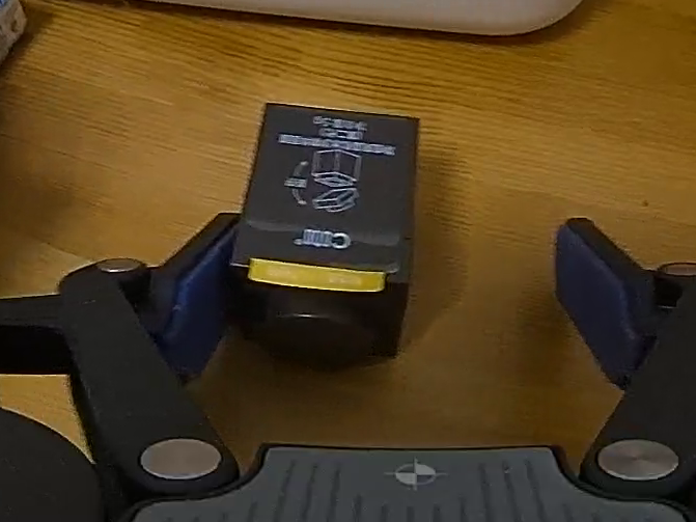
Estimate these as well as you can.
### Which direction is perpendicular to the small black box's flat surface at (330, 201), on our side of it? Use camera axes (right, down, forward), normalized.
(0.04, -0.54, -0.84)

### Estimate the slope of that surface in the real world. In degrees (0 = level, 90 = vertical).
2°

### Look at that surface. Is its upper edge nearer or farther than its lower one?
farther

